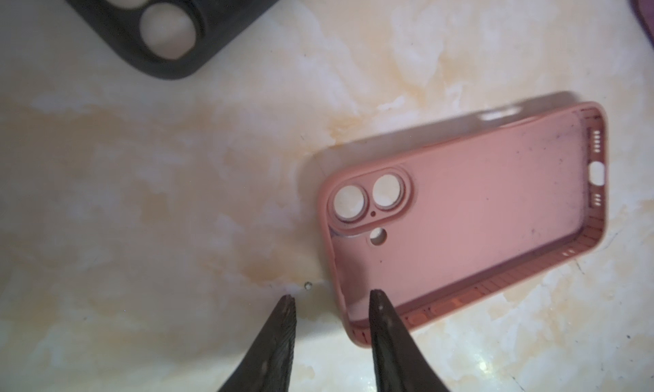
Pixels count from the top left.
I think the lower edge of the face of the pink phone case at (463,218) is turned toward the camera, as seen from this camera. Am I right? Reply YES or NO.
NO
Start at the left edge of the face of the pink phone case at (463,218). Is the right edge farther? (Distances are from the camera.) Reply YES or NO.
YES
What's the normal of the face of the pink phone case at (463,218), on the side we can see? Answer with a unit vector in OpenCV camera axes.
[0.21, 0.20, -0.96]
